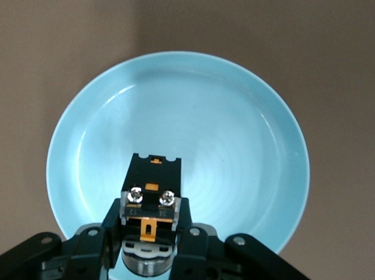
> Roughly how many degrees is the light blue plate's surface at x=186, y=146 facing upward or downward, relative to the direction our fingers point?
8° down
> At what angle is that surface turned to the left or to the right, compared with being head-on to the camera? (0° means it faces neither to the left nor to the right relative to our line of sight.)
4° right
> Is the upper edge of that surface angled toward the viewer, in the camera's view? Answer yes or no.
yes
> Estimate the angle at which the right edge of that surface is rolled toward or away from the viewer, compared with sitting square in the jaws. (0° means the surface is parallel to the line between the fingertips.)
1° toward
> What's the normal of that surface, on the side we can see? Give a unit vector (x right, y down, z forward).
x=0.07, y=0.28, z=-0.96
